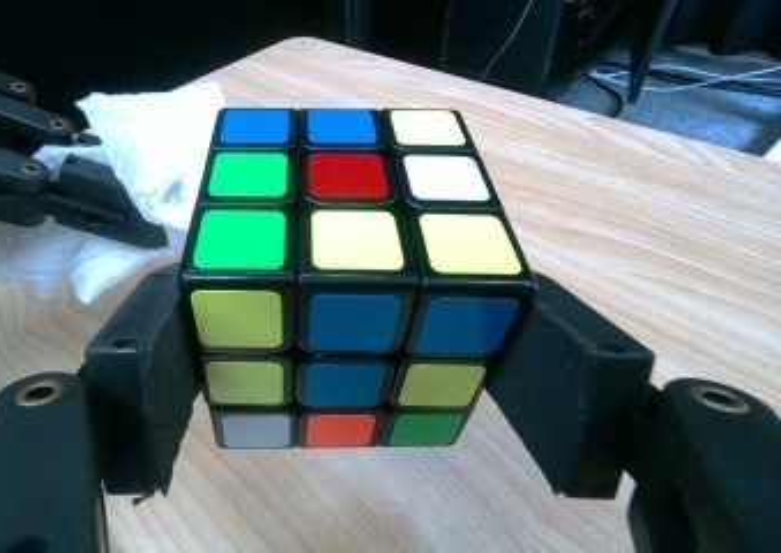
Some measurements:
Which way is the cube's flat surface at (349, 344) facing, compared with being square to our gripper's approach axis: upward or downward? Down.
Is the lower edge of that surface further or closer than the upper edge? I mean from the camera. Further.
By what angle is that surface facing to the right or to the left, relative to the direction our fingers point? 0°.
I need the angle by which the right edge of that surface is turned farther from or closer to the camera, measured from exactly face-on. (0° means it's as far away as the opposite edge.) Farther by 8°.
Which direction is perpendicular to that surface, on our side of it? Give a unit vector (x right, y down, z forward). x=0.15, y=0.68, z=-0.72
